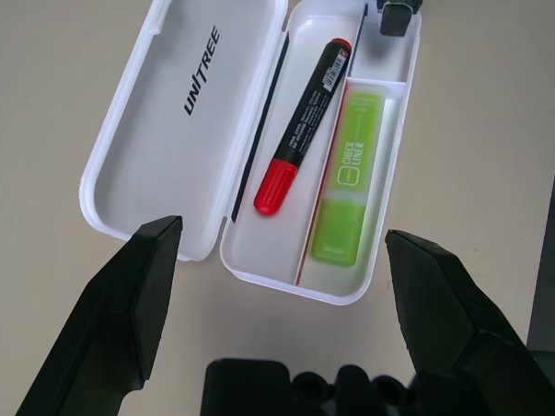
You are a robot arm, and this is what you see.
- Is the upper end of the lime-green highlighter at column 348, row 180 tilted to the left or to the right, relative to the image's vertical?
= right
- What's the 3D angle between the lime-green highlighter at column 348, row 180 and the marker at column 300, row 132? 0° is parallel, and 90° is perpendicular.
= 9°
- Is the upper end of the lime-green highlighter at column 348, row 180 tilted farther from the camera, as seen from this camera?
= yes
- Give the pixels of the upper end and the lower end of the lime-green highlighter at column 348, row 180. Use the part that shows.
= column 368, row 91 and column 328, row 263
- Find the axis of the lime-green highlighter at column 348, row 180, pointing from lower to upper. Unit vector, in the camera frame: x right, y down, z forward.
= x=0.25, y=-0.94, z=0.24
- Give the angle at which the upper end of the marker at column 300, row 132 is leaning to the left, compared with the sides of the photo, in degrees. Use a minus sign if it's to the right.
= -25
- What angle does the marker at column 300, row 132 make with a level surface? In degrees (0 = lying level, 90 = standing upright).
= 1°
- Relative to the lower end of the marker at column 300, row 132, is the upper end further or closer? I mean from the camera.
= further
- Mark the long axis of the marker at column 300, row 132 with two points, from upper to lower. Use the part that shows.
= column 343, row 39 and column 262, row 214
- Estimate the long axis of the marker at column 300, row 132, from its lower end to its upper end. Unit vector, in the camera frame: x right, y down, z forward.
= x=0.41, y=-0.89, z=0.21
